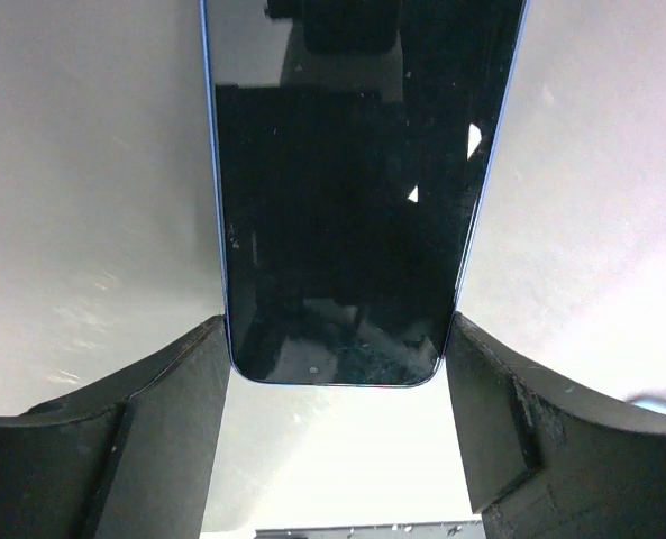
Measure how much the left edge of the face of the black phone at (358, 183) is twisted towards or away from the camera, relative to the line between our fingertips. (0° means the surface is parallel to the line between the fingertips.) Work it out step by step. Normal (right, down, forward): x=0.04, y=0.51, z=-0.86
Line between the fingertips: x=1.00, y=0.00, z=-0.03
Result: 3° towards.
